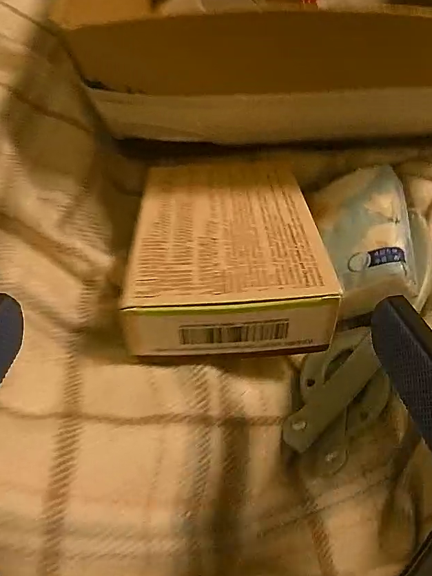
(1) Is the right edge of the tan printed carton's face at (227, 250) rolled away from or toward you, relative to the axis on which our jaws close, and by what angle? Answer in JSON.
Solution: {"direction": "toward", "degrees": 4}
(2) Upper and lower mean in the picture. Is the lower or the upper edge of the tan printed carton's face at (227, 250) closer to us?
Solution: The lower edge
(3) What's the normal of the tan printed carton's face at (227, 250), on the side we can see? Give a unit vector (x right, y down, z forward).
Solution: (-0.02, -0.73, -0.69)
